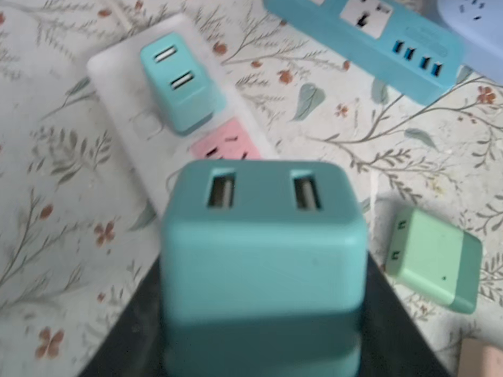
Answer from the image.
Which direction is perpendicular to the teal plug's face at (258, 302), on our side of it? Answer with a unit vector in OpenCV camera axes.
(-0.02, 0.49, -0.87)
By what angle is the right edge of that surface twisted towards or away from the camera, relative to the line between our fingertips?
towards the camera by 1 degree
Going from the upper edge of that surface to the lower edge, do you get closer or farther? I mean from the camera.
farther
